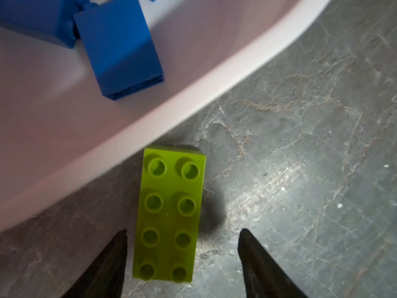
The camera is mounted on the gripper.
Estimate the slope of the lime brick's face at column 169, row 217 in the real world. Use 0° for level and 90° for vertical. 4 deg
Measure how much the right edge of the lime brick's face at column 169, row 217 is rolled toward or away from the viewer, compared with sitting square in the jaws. 0 deg
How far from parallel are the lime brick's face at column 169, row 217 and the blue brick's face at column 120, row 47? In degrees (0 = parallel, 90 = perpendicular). 6 deg
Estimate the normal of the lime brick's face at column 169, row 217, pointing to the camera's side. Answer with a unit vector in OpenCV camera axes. x=0.09, y=0.06, z=-0.99
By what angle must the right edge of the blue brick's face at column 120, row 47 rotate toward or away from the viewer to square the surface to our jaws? turn it toward the viewer by 3 deg
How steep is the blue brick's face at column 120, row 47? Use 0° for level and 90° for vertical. 2 deg
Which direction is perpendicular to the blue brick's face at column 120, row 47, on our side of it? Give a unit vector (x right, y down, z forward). x=0.15, y=0.16, z=-0.98
